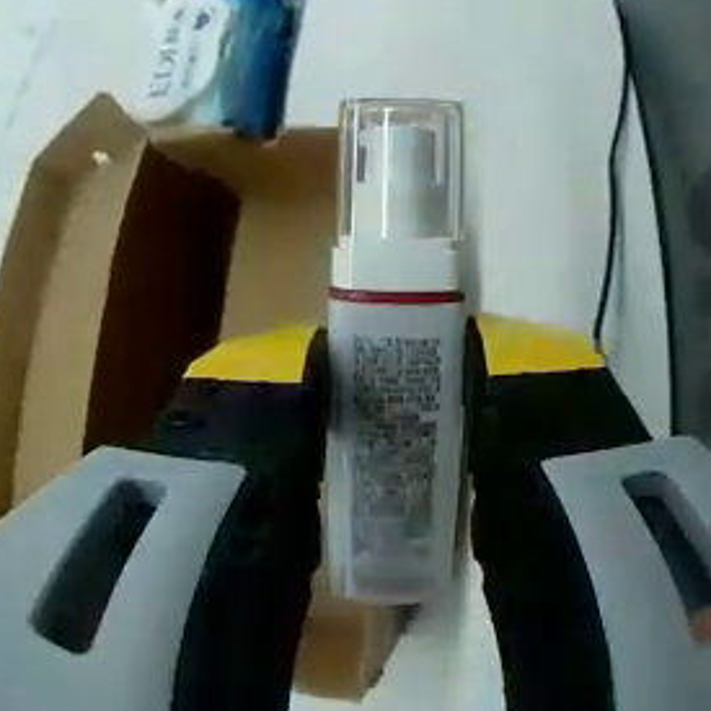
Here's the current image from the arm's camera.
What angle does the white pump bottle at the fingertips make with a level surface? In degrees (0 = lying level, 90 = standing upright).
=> 17 degrees
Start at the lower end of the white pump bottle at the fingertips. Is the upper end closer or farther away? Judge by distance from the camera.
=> Closer
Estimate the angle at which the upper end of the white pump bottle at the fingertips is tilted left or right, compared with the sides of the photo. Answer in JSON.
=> {"direction": "right", "degrees": 1}
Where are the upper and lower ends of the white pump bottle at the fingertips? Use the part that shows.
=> (401, 99) and (393, 606)
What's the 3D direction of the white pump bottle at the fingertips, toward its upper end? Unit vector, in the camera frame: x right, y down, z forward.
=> [0.01, -0.98, -0.19]
